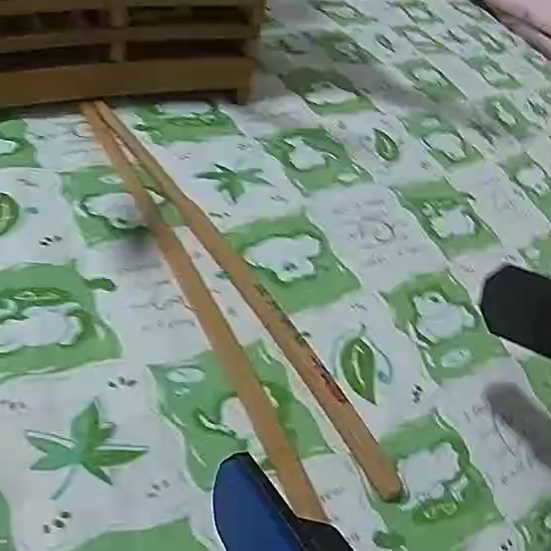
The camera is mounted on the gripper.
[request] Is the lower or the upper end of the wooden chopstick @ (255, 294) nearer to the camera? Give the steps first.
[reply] Ends: upper (92, 100); lower (397, 502)
Axis, lower to upper (right, down, forward): x=-0.58, y=-0.70, z=0.42
Result: The lower end.
